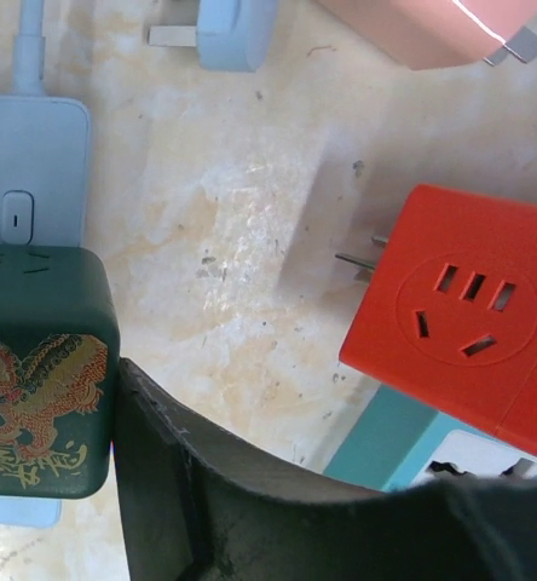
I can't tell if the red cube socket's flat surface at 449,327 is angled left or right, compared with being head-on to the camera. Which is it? Left.
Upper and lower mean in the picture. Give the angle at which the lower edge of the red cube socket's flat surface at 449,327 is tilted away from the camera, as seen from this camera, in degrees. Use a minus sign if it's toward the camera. 5
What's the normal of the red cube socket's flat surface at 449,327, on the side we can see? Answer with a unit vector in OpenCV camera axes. (-0.49, 0.03, -0.87)
